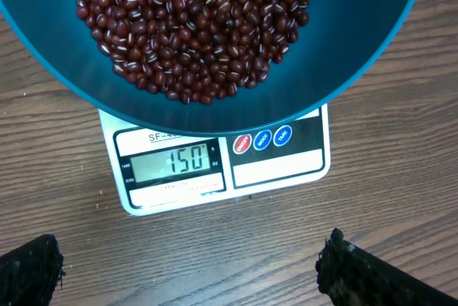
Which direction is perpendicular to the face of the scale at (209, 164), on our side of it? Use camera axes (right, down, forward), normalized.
[0.20, 0.23, -0.95]

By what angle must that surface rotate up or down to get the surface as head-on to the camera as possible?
turn it up by 16°

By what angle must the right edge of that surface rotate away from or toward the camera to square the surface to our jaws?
turn it toward the camera by 5°

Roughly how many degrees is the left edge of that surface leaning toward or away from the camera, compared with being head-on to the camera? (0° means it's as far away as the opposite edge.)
toward the camera by 8°

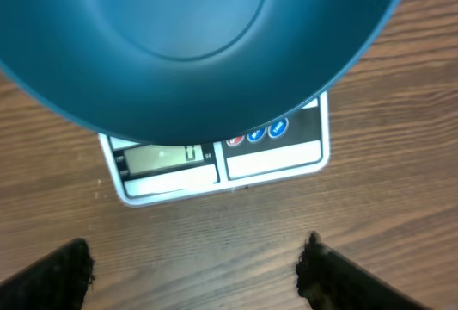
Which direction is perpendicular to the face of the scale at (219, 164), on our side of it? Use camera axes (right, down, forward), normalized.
[0.12, 0.33, -0.94]

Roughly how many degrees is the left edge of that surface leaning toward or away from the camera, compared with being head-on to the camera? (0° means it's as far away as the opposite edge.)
toward the camera by 5°

